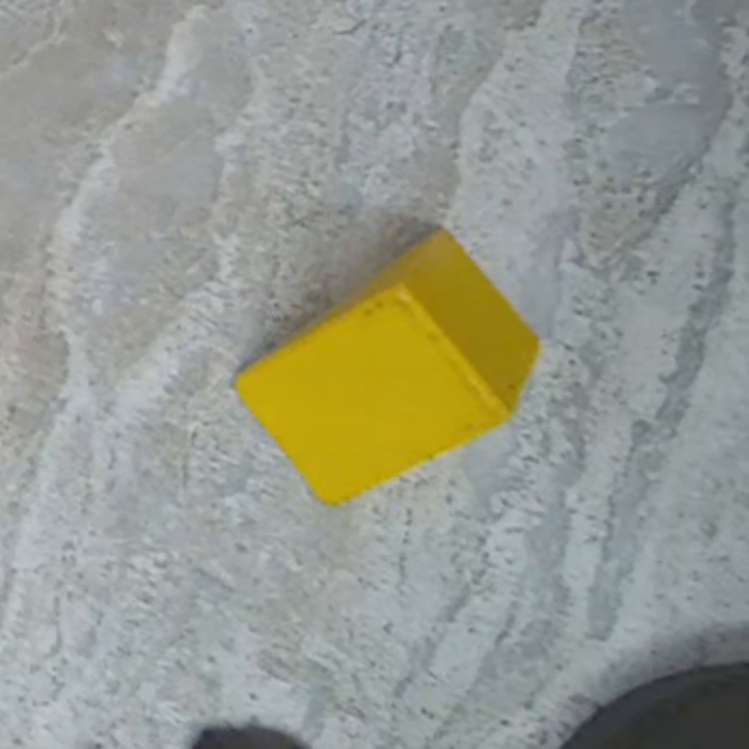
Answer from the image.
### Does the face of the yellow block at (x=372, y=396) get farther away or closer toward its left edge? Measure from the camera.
farther away

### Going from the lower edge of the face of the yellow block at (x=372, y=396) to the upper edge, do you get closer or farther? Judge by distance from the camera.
closer

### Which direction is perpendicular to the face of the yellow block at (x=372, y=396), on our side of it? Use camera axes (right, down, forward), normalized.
[-0.18, 0.34, -0.92]

